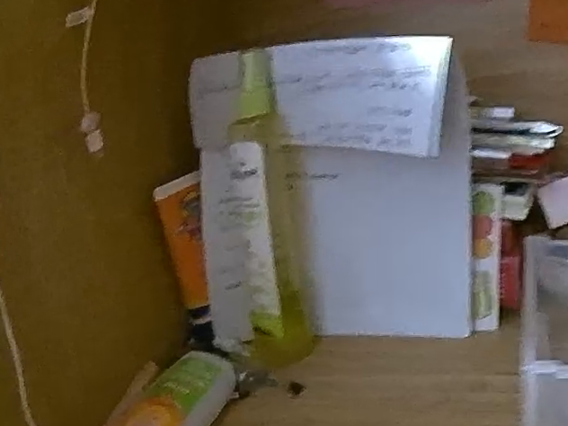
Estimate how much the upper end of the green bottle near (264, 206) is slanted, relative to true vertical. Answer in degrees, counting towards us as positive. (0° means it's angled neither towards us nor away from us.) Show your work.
Ends: upper (255, 49); lower (292, 362)
Axis, lower to upper (right, down, forward): x=-0.16, y=-0.97, z=-0.19
Up: x=-0.16, y=-0.95, z=-0.25
Result: -3
